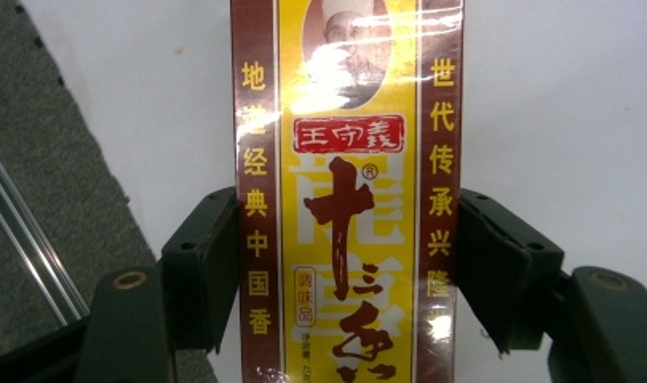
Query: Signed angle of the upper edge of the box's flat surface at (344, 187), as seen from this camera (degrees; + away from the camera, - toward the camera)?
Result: -4
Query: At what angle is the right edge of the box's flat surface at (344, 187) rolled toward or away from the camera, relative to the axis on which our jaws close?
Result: toward by 4°
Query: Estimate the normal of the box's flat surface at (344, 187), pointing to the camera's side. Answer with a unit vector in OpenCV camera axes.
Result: [-0.02, 0.09, -1.00]
